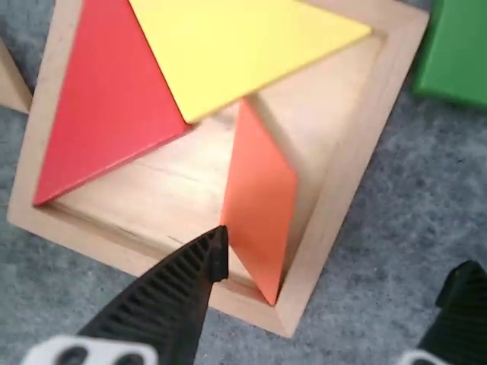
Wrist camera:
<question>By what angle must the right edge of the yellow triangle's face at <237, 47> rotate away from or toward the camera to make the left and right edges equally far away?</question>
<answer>Turn it 9 deg away from the camera.</answer>
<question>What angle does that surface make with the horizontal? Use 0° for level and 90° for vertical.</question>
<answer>2 deg.</answer>
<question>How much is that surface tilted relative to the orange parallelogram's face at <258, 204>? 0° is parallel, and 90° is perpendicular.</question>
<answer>7 deg.</answer>
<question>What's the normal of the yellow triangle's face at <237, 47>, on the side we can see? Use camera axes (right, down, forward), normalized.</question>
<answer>(-0.13, 0.17, -0.98)</answer>
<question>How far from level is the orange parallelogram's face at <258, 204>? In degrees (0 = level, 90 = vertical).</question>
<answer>6 deg.</answer>
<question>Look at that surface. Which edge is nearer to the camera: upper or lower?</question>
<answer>The upper edge.</answer>
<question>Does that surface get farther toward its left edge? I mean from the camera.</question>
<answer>Yes.</answer>
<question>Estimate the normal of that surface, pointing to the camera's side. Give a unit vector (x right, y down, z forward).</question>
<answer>(-0.26, 0.15, -0.95)</answer>
